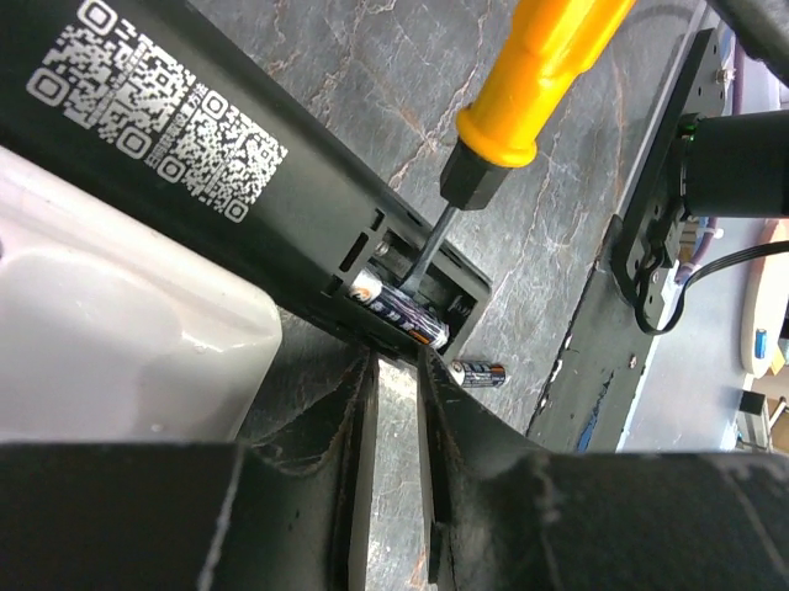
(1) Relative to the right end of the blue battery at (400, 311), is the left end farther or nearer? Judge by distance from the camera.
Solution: nearer
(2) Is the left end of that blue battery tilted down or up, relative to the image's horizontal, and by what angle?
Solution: 33 degrees up
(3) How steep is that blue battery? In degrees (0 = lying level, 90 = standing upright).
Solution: 1 degree
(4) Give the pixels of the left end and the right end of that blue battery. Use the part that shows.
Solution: (353, 281) and (447, 341)
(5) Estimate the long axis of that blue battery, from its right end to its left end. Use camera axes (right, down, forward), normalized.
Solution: [-0.62, -0.42, -0.66]
